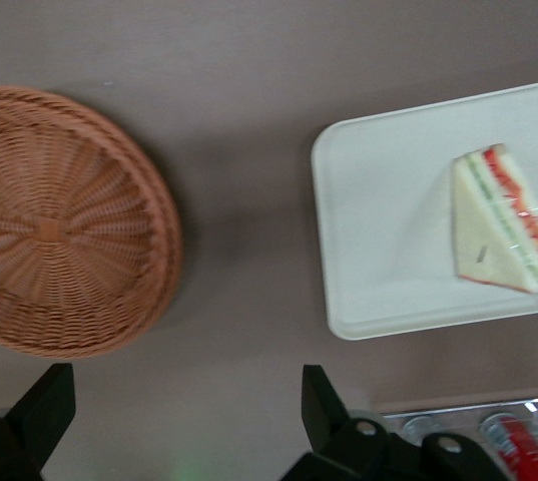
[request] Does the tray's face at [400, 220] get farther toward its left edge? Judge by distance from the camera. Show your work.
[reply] Normal (right, down, forward): (0.09, 0.40, -0.91)
Result: no
